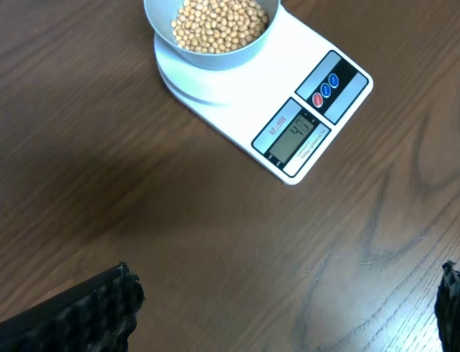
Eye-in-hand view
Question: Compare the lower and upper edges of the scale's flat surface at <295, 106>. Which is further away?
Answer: the upper edge

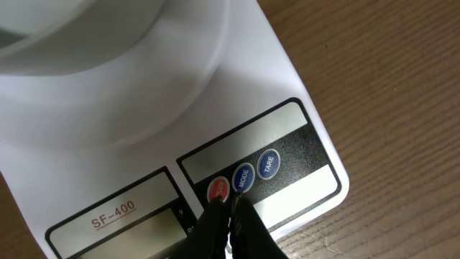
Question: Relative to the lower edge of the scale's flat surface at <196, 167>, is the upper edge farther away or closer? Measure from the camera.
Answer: closer

